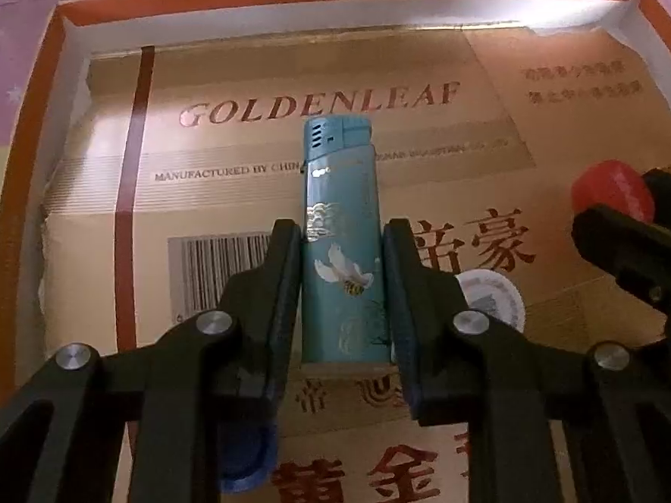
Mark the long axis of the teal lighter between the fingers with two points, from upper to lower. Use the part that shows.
(342, 114) and (345, 369)
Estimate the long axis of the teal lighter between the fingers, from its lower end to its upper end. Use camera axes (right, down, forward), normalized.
x=0.00, y=-0.90, z=0.45
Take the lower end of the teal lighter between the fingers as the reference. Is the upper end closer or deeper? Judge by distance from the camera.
Deeper
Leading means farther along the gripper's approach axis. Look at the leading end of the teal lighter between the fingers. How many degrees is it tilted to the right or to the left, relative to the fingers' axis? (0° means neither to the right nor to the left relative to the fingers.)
0°
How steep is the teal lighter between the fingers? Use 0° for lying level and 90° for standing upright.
4°
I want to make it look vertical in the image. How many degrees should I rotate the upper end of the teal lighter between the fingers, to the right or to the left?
Turn it right by 1°
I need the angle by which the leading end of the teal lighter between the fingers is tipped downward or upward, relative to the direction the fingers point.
Up by 31°
